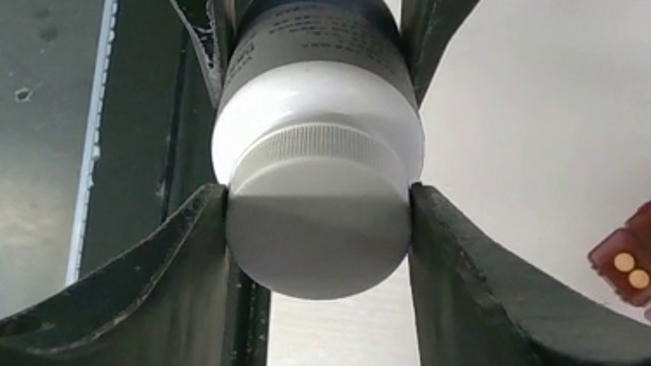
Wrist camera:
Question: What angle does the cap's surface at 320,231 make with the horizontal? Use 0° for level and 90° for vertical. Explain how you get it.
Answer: Normal (right, down, forward): [0.01, 0.50, -0.86]
Up: [-0.23, -0.15, -0.96]
Result: 41 degrees.

